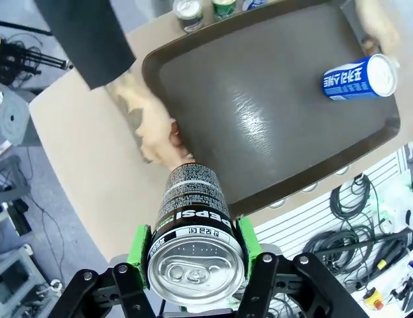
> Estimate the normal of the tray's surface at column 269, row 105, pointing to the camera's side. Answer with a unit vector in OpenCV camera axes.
(-0.02, 0.29, -0.96)
